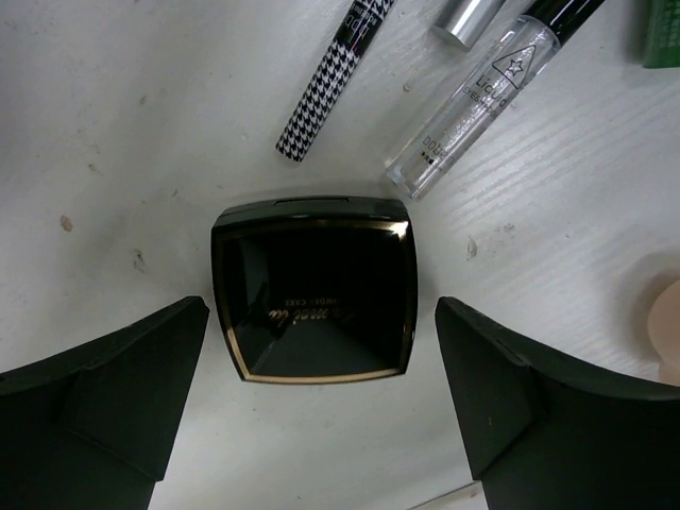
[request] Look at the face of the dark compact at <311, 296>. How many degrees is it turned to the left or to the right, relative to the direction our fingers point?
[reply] 1° right
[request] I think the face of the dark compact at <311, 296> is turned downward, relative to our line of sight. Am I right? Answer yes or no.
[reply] yes
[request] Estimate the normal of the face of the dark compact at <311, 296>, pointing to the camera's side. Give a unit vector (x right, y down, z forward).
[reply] (0.01, 0.41, -0.91)
